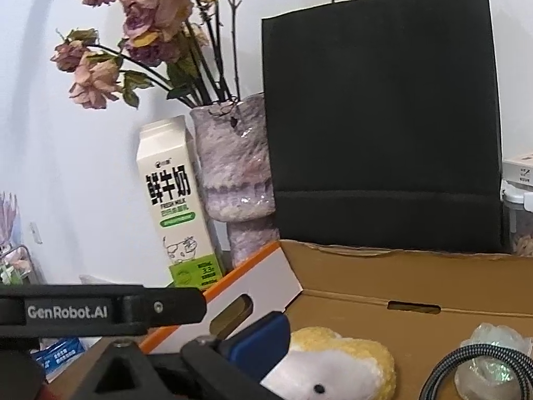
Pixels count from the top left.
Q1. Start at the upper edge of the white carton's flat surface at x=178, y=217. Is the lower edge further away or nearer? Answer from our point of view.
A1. further away

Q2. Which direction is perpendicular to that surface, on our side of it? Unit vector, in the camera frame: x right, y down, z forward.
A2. (0.04, 0.24, -0.97)

